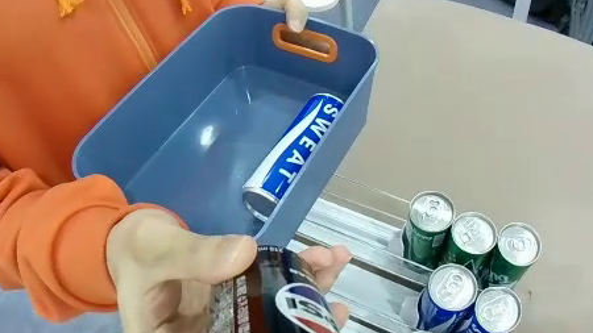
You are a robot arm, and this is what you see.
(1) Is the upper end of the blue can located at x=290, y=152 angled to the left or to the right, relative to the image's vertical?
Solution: to the right
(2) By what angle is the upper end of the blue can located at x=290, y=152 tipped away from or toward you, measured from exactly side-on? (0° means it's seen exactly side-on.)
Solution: away from me by 32°
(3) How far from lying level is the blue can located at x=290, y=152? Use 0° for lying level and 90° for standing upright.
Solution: 4°
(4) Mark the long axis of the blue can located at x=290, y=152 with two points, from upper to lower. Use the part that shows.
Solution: x=332, y=93 and x=249, y=212
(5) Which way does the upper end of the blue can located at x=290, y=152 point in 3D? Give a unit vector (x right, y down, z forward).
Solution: [0.49, -0.71, 0.50]
